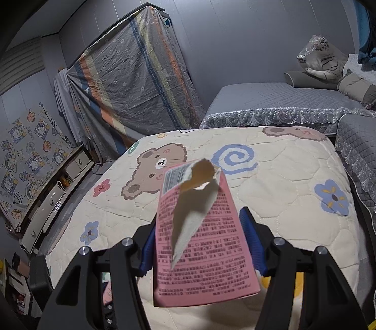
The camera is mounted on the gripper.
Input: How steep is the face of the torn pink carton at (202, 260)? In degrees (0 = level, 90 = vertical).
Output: 27 degrees.
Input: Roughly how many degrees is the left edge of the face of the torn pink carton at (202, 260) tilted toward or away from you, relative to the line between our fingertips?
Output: 4 degrees toward.
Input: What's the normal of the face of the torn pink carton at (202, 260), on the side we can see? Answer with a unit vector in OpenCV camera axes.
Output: [-0.01, -0.58, -0.82]
